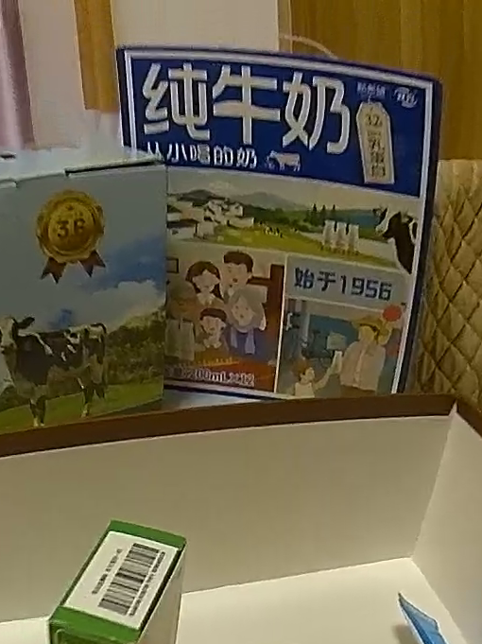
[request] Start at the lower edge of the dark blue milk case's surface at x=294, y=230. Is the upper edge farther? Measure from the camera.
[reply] no
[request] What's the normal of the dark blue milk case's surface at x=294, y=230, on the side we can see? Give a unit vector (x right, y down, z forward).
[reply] x=-0.03, y=0.37, z=-0.93
